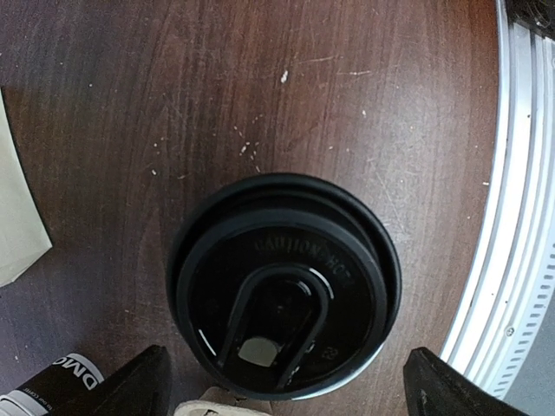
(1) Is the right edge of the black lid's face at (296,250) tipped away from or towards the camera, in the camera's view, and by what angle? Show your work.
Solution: Normal (right, down, forward): (-0.08, 0.19, -0.98)
Result: 1 degree towards the camera
